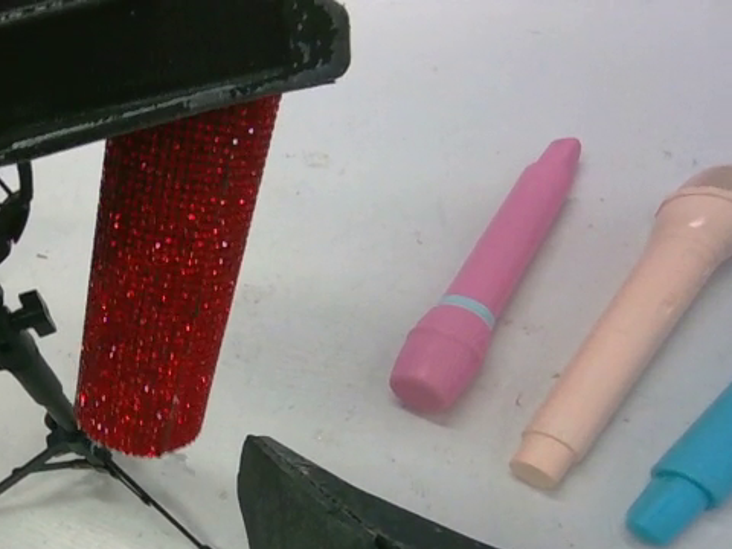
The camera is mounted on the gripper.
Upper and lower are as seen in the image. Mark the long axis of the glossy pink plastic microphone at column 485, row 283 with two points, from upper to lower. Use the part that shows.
column 575, row 139 and column 407, row 407

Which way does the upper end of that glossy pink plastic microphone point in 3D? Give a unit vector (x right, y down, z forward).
(0.44, -0.68, 0.59)

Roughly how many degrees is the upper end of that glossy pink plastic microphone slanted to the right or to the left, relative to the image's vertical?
32° to the right

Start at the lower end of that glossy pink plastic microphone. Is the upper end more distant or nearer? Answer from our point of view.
More distant

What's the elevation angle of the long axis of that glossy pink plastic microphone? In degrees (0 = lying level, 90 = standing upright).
4°

